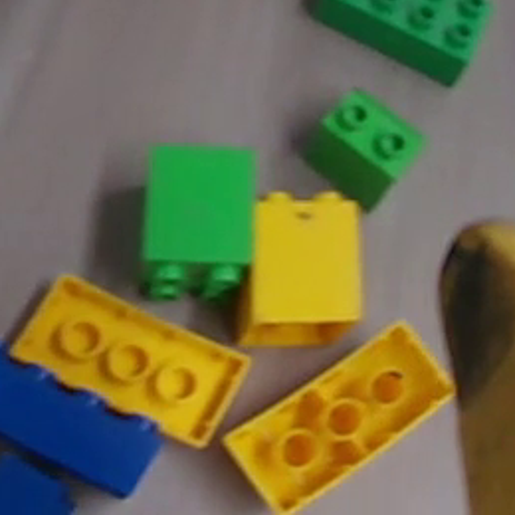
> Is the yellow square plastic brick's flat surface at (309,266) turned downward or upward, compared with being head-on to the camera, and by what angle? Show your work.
Normal (right, down, forward): x=0.16, y=-0.32, z=-0.94
Result: up by 18 deg
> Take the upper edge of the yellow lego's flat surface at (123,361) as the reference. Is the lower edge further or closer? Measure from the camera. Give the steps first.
Normal (right, down, forward): x=0.17, y=-0.31, z=-0.93
Result: closer
